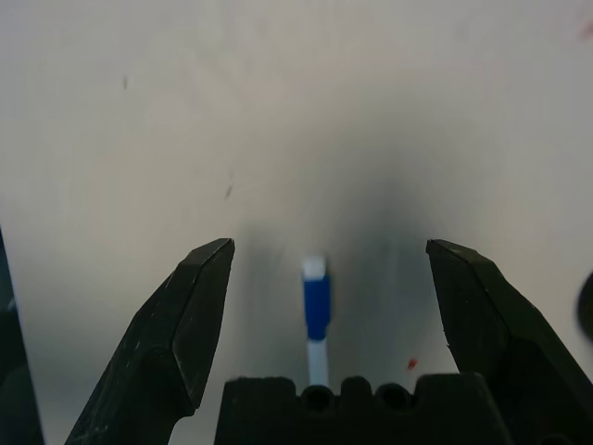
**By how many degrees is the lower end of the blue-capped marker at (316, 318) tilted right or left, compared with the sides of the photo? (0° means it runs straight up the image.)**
1° right

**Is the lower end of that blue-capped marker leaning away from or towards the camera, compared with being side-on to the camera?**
Away

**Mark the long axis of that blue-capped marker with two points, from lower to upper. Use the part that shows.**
(317, 386) and (315, 255)

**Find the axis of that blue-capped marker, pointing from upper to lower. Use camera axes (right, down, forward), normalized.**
x=0.03, y=0.95, z=0.32

